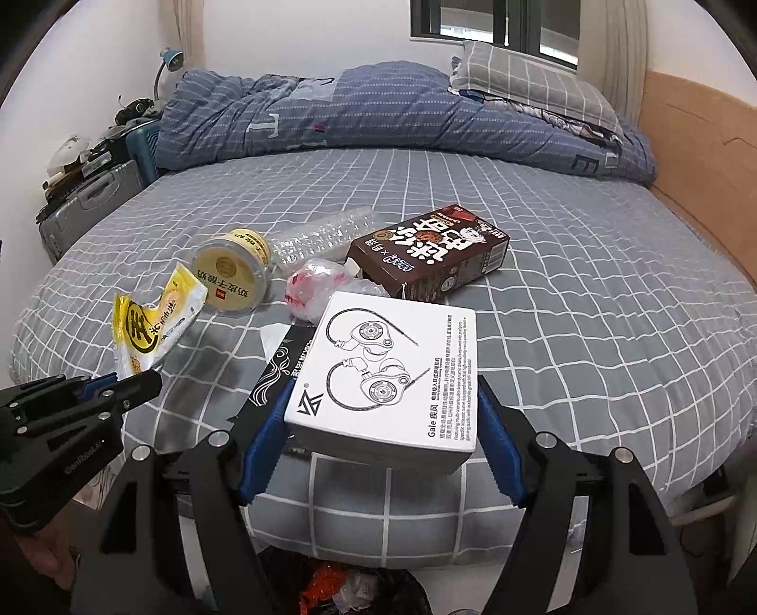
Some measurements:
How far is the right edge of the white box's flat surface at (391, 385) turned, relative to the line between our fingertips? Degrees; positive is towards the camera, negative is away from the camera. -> -1
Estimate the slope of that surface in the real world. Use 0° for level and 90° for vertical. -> 5°
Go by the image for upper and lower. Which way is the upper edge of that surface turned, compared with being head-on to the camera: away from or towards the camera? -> away
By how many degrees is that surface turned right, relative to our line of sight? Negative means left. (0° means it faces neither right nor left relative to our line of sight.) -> 2
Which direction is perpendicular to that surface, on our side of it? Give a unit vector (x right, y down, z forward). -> [0.00, -0.68, -0.73]
